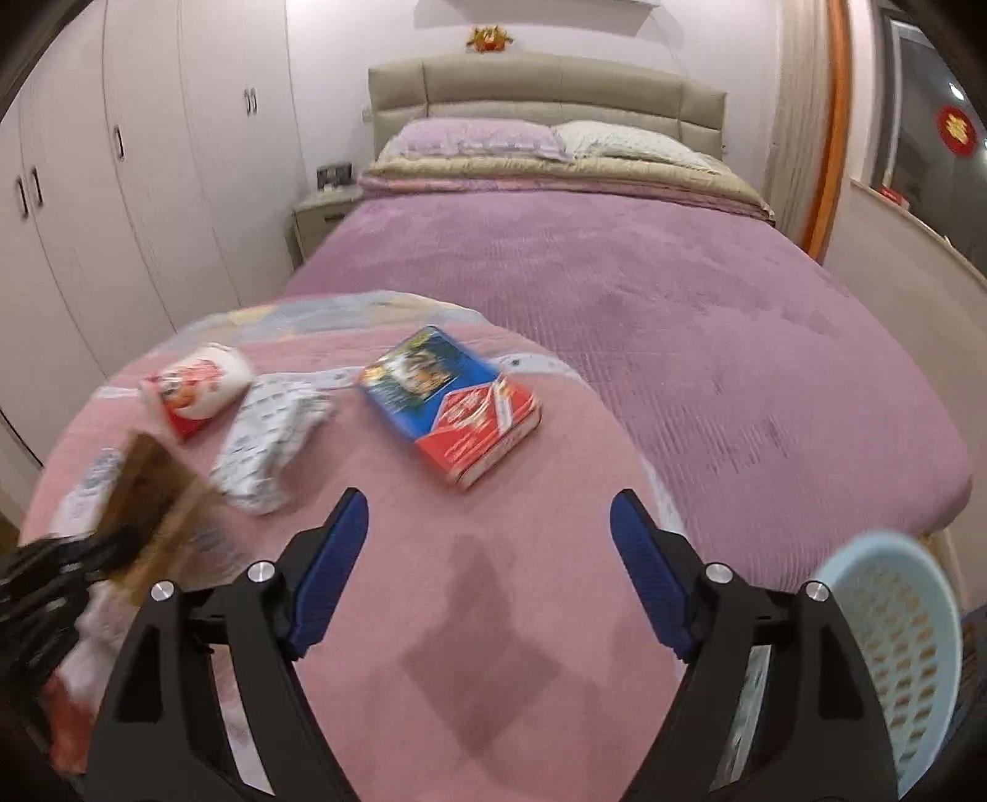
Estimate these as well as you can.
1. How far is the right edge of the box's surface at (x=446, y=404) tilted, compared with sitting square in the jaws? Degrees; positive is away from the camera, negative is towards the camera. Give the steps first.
Normal (right, down, forward): (-0.06, -0.60, -0.80)
Line between the fingertips: (1.00, 0.00, 0.00)
Result: -4
